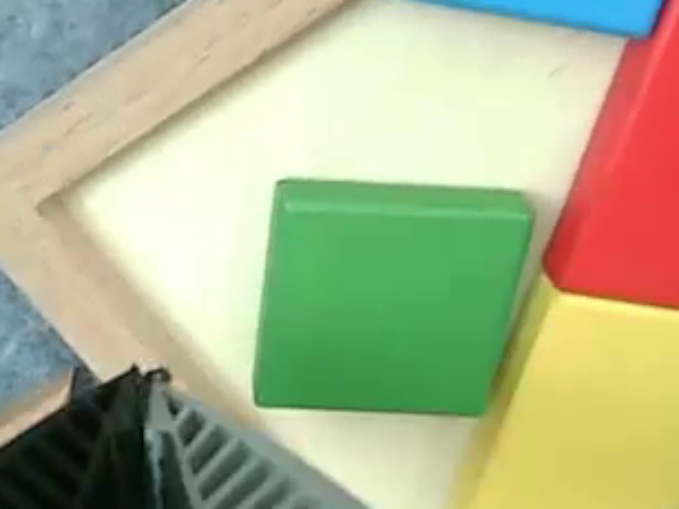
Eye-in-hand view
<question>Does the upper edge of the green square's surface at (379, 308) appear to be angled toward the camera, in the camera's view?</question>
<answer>Yes</answer>
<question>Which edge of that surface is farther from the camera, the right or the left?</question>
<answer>The right edge</answer>
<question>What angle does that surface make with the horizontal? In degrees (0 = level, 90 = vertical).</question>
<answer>2°</answer>
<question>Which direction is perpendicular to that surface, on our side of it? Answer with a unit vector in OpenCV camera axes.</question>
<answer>(0.10, 0.47, -0.88)</answer>
